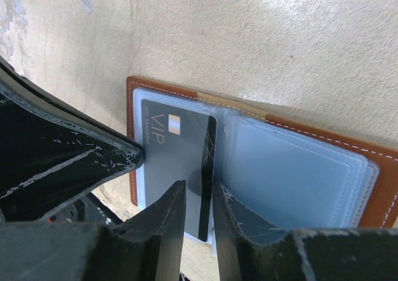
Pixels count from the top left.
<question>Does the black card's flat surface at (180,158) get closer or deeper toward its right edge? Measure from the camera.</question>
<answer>Closer</answer>
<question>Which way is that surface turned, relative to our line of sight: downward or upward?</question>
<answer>Down</answer>
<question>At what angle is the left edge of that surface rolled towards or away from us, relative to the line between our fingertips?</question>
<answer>34° away</answer>
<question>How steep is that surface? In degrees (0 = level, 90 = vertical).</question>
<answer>2°</answer>
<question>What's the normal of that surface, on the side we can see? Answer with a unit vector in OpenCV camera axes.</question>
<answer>[-0.57, 0.32, -0.76]</answer>
